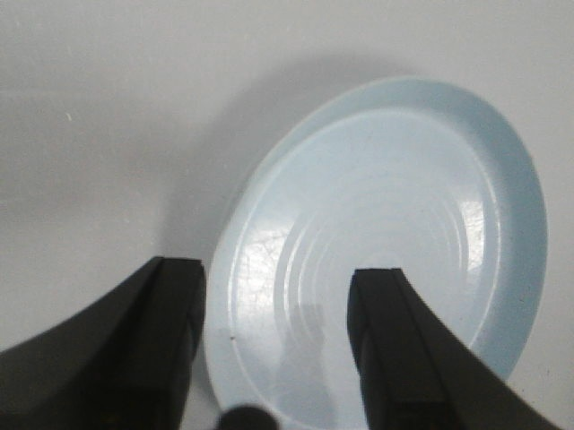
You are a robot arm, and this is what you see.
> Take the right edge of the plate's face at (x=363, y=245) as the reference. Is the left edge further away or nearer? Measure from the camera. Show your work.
Normal (right, down, forward): x=0.42, y=0.20, z=-0.88
Result: Nearer
